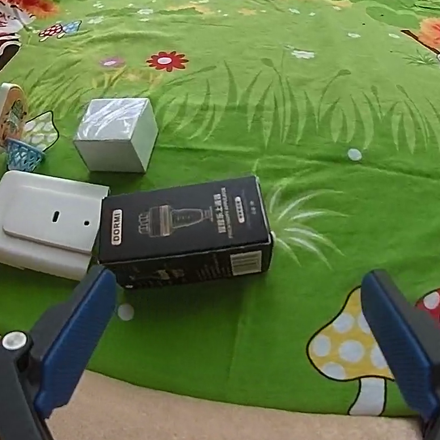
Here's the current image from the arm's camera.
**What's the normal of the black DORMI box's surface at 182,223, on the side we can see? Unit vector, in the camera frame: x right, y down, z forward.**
(-0.08, -0.48, -0.87)

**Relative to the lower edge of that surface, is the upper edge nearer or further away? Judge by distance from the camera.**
further away

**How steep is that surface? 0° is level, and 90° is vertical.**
1°

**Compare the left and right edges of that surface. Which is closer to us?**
right

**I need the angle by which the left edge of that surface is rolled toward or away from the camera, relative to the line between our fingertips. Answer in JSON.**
{"direction": "away", "degrees": 2}

